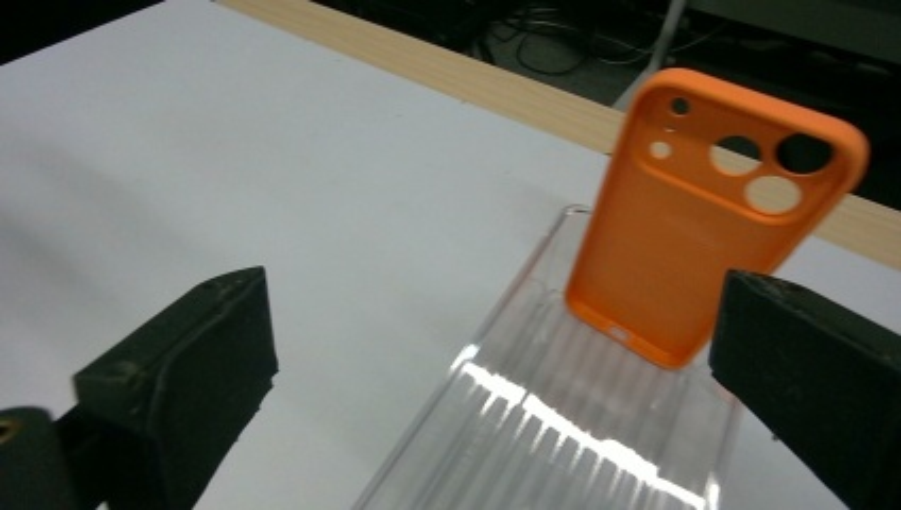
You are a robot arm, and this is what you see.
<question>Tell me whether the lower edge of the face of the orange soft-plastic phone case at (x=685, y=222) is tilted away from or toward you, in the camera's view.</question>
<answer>away</answer>
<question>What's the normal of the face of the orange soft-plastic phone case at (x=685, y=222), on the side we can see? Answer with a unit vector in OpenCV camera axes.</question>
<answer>x=-0.60, y=0.58, z=-0.55</answer>
